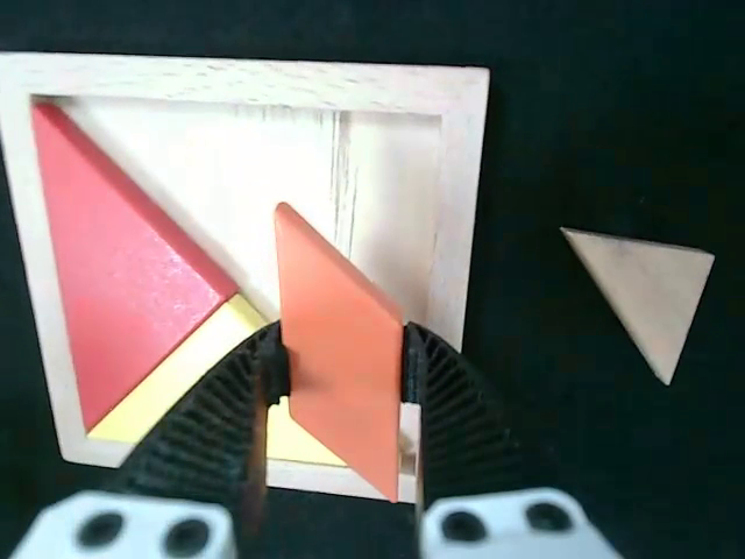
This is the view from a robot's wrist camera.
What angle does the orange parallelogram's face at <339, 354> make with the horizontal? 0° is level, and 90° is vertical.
11°
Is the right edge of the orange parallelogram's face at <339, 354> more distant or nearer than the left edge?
nearer
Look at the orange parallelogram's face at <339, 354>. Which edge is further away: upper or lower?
lower
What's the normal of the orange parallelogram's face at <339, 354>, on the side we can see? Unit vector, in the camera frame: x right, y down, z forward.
(-0.25, 0.38, -0.89)
